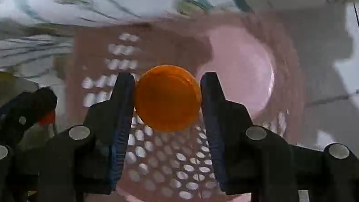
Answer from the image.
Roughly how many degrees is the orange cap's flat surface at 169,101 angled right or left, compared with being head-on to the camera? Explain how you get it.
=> Normal (right, down, forward): x=-0.04, y=0.26, z=-0.96
Result: 4 degrees left
